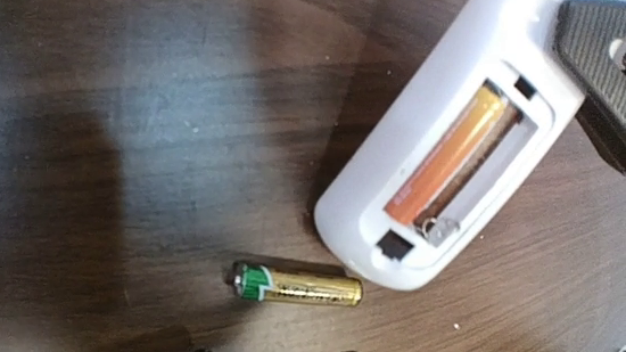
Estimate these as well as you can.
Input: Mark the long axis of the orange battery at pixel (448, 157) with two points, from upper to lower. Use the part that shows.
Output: (499, 92) and (394, 219)
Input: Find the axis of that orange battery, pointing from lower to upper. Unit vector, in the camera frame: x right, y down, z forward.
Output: [0.57, -0.74, -0.36]
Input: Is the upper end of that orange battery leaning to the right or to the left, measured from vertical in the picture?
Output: To the right.
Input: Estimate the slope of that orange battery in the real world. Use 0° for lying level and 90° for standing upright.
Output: 33 deg.
